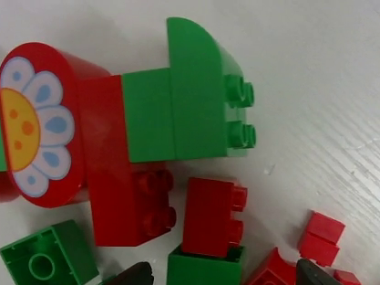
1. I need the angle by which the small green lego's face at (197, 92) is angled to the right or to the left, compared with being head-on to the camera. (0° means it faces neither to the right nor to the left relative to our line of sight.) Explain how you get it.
Normal (right, down, forward): x=-0.36, y=-0.03, z=-0.93
Result: Left by 20 deg
